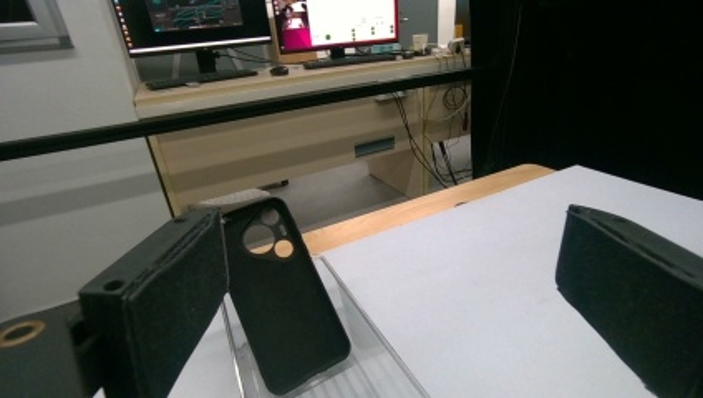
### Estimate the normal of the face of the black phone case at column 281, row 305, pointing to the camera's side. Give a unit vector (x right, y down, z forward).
[0.24, -0.41, -0.88]

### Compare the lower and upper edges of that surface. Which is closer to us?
Lower.

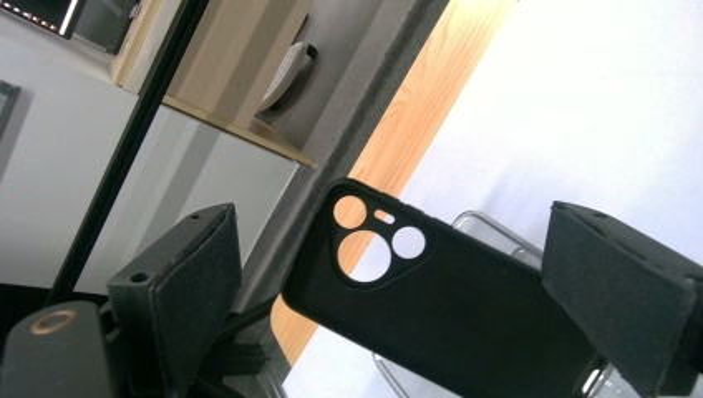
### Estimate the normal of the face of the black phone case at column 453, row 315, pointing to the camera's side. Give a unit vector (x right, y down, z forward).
[-0.13, 0.11, -0.99]

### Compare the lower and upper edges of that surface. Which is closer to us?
Upper.

